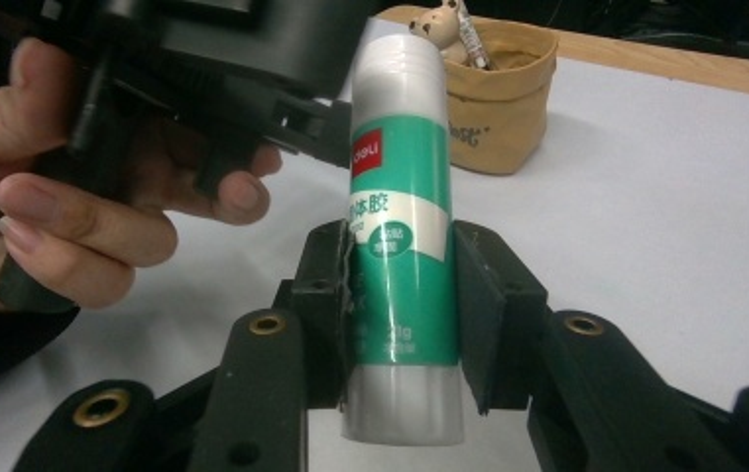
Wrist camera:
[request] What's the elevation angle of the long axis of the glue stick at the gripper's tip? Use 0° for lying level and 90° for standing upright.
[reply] 24 deg
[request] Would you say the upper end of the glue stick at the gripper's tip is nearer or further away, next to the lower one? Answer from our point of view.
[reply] further away
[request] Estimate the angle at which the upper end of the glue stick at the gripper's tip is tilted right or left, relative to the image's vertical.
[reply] left by 1 deg
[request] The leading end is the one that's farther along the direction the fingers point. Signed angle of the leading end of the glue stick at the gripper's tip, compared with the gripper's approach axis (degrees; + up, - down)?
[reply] 52
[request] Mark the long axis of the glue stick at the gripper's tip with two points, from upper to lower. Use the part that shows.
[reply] 399,35 and 406,445
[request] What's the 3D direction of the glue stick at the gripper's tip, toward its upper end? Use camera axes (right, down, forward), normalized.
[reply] (0.01, -0.94, 0.34)
